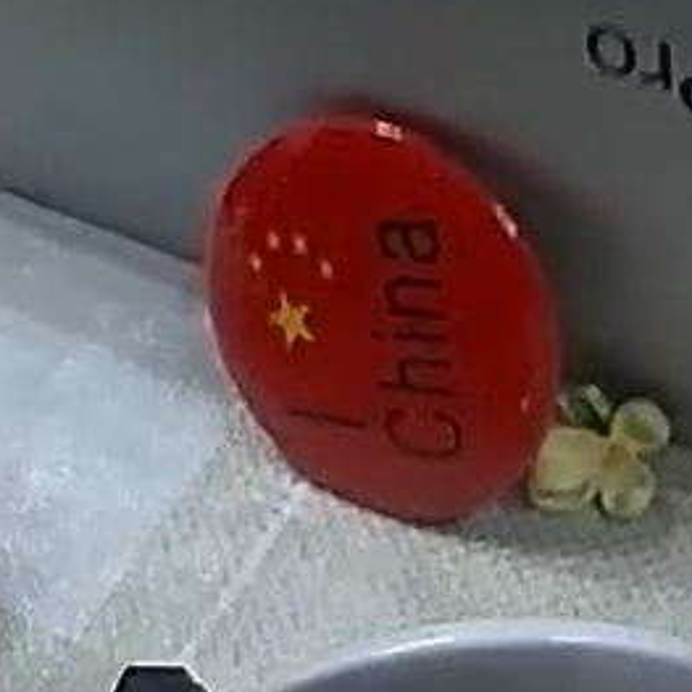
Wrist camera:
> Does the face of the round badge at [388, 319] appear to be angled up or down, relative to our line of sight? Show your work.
Normal (right, down, forward): x=-0.58, y=0.34, z=-0.74
Result: down
